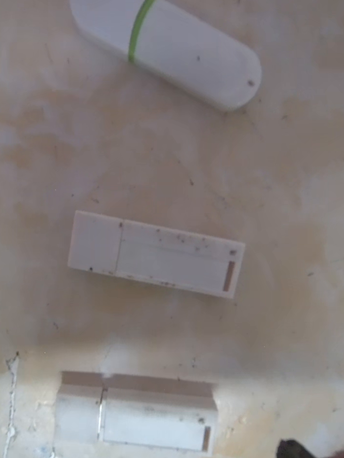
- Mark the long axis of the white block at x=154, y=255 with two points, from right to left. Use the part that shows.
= x=239, y=274 and x=71, y=236
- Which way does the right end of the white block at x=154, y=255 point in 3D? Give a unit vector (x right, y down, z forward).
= [0.97, 0.21, 0.13]
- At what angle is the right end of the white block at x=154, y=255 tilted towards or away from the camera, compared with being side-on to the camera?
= 5° away
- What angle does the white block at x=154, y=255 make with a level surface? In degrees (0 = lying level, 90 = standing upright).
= 0°
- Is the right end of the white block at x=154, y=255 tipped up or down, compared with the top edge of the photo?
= down
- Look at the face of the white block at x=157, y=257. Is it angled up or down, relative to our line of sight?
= down
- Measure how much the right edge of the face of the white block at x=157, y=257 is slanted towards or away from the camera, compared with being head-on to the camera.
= 3° away
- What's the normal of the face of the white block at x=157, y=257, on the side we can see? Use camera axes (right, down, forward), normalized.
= [0.10, 0.12, -0.99]
